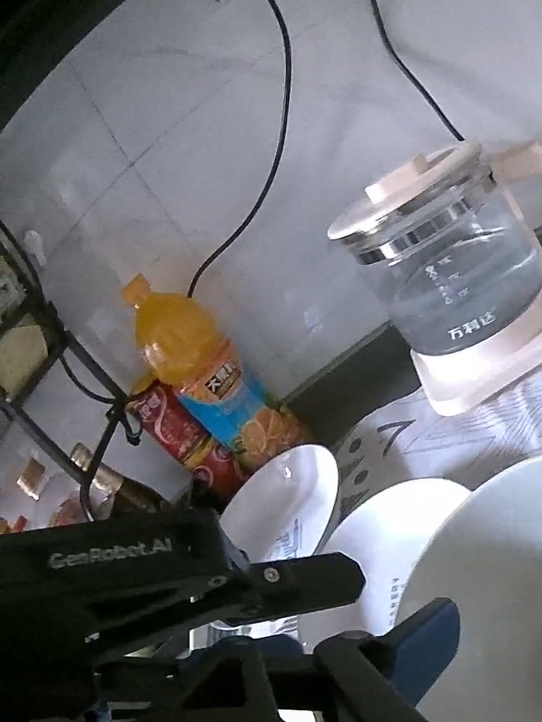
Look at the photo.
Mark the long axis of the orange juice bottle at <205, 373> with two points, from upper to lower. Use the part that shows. <133, 278> and <285, 464>
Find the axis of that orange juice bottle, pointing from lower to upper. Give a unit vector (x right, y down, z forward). [-0.64, -0.75, -0.19]
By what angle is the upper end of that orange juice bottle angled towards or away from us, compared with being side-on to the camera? towards by 8°
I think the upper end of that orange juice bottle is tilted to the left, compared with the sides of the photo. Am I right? yes
